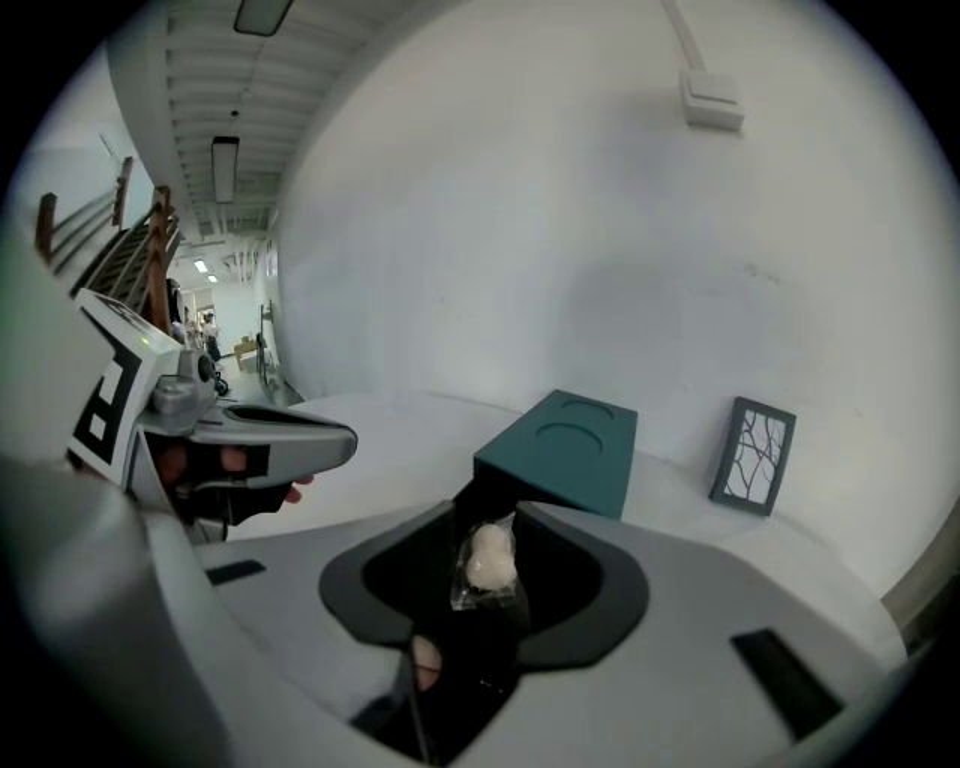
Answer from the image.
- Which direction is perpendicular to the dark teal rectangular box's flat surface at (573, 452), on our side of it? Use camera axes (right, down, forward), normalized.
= x=0.02, y=-0.93, z=-0.37
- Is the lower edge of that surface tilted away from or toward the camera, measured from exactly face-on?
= toward the camera
